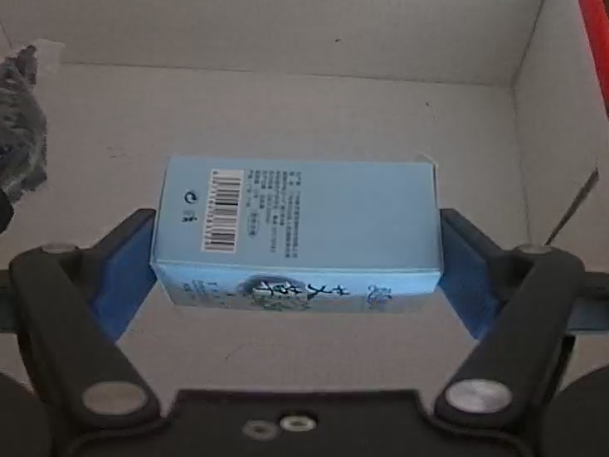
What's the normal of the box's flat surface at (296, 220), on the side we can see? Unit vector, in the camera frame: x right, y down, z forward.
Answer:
x=-0.02, y=-0.37, z=-0.93
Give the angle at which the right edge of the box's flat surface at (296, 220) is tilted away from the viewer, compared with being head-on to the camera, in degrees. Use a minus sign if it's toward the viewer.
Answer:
-2
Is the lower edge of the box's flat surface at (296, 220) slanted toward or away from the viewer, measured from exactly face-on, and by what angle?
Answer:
toward the viewer by 22°
